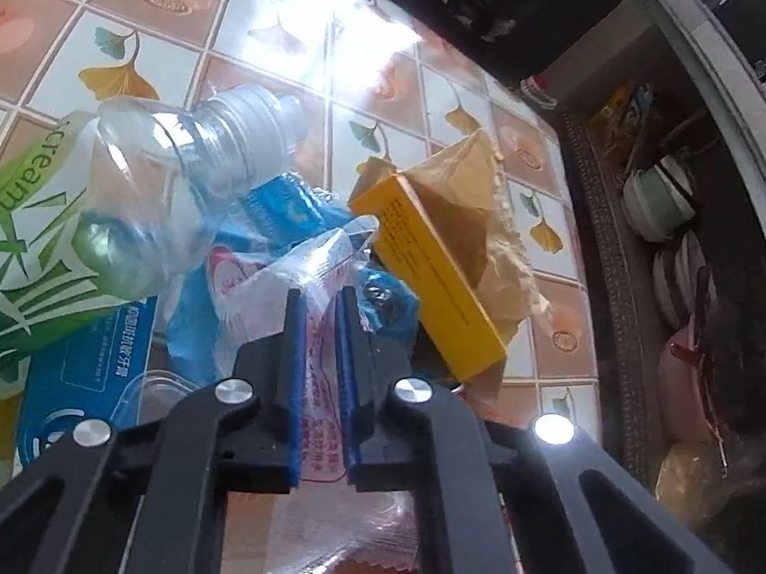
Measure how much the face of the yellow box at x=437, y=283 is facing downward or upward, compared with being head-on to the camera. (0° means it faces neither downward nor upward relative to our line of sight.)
8° downward.

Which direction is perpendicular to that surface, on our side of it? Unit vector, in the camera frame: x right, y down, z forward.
x=-0.10, y=0.14, z=-0.99

